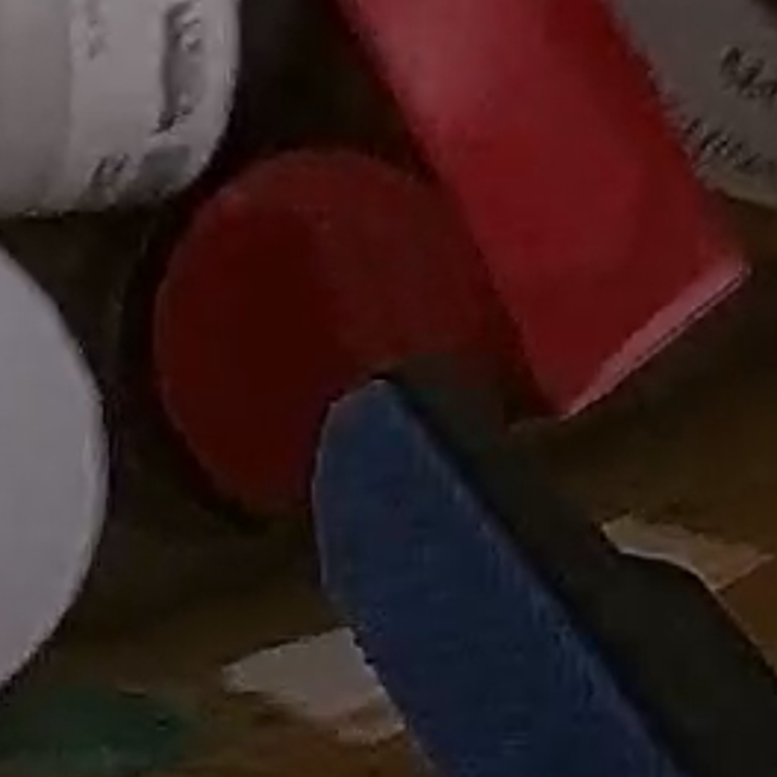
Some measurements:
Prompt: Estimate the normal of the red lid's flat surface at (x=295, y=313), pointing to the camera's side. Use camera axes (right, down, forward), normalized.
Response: (0.53, 0.04, -0.84)

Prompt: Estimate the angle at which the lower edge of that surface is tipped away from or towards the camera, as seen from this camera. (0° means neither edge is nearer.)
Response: 0 degrees.

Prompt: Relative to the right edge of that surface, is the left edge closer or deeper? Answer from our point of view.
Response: Closer.

